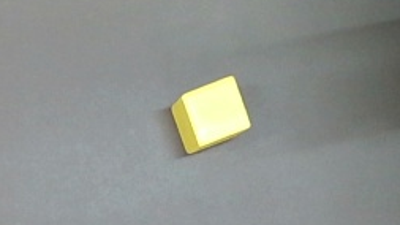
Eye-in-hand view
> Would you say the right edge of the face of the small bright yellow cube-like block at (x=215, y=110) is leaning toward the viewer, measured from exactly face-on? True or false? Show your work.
Normal (right, down, forward): [0.25, -0.17, -0.95]
Result: False.
